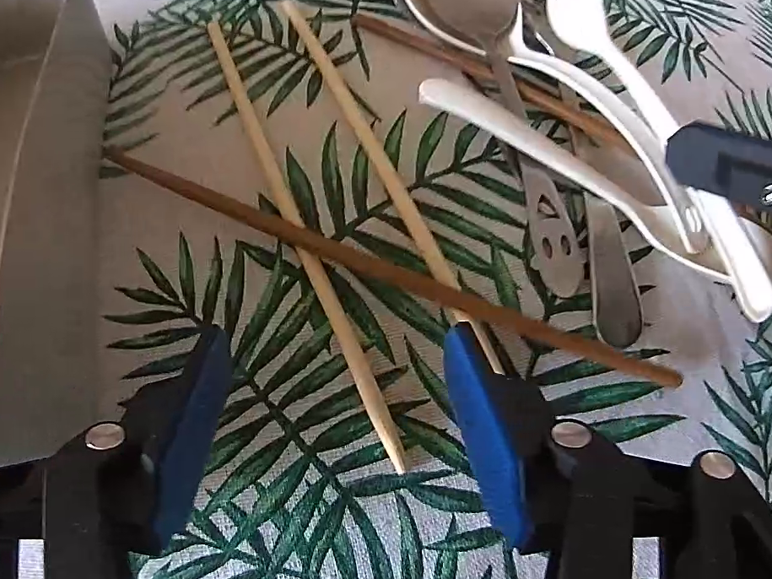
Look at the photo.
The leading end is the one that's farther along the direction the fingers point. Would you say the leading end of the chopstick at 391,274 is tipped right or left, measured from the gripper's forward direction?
left
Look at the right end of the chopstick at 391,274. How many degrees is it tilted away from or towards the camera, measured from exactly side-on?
towards the camera by 7°
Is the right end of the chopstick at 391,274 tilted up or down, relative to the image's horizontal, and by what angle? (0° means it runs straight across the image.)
down by 22°
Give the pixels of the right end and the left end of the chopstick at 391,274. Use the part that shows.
681,383 and 104,153
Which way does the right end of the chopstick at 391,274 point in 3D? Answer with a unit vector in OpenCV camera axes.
x=0.92, y=0.38, z=-0.08
